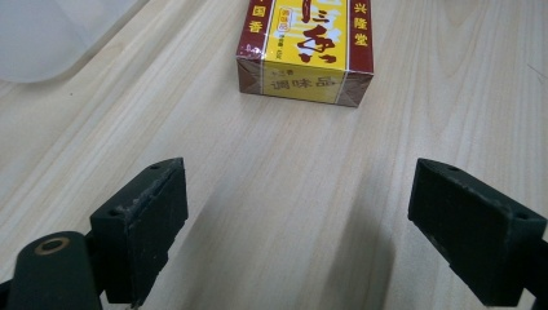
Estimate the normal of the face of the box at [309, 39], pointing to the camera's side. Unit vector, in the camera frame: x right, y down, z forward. (0.04, -0.41, -0.91)
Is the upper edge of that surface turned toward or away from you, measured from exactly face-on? away from me
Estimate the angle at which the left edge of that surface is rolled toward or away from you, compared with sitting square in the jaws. toward me by 2 degrees
